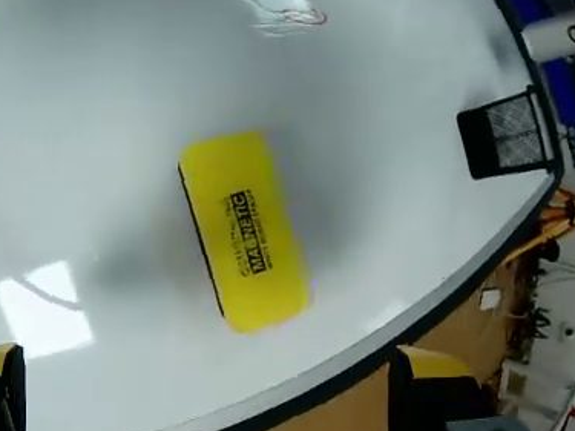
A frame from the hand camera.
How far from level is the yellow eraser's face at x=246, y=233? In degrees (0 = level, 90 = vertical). 0°
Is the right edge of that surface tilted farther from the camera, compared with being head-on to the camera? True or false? true
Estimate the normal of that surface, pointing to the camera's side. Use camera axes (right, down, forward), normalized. (0.42, -0.03, -0.91)
